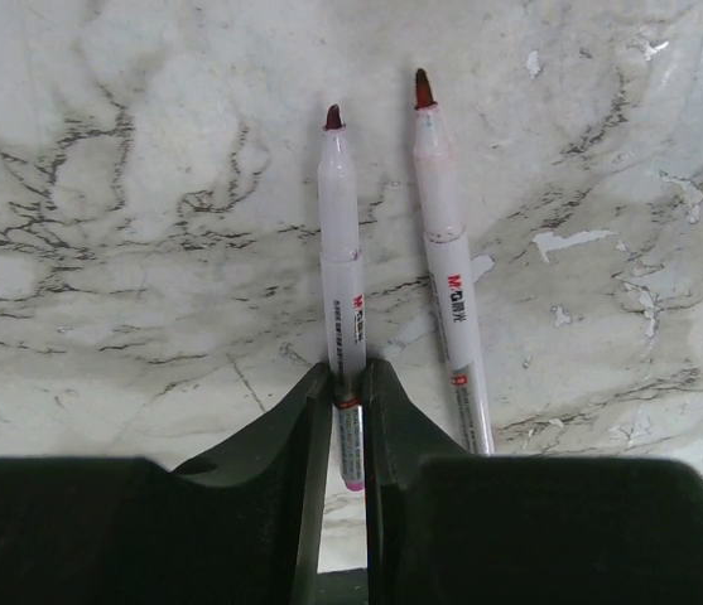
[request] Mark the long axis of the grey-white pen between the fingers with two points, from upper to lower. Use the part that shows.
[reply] [332, 105] and [354, 491]
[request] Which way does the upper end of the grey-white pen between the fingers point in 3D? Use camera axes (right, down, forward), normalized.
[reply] (-0.04, -0.81, -0.59)
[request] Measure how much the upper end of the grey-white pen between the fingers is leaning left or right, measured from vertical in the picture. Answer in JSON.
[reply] {"direction": "left", "degrees": 3}
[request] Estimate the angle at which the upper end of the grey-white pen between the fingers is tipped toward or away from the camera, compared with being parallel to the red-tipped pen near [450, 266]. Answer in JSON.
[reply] {"direction": "none", "degrees": 0}
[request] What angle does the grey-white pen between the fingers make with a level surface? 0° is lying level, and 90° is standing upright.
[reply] 3 degrees
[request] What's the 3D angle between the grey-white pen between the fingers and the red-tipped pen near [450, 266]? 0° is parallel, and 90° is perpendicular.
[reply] 13 degrees
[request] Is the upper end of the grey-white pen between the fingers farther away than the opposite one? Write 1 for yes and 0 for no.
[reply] 0
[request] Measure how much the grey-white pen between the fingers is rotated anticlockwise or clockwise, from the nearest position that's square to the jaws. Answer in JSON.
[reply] {"direction": "anticlockwise", "degrees": 1}
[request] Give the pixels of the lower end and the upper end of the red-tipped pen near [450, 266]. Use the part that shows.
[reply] [480, 455] and [417, 69]
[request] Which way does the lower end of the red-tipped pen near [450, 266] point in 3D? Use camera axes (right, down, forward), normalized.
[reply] (0.25, 0.77, 0.59)
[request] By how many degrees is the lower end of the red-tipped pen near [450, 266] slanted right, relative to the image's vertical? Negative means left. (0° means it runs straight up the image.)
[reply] 9
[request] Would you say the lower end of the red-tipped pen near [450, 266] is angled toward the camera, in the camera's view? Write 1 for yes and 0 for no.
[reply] 0
